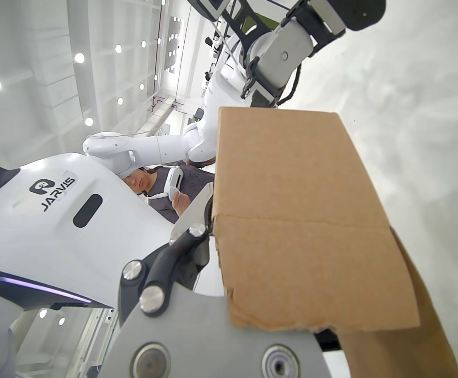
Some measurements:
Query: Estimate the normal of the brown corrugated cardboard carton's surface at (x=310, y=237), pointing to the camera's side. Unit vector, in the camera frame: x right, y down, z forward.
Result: (0.04, -0.53, -0.85)
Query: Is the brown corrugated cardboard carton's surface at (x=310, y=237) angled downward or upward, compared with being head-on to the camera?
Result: Upward
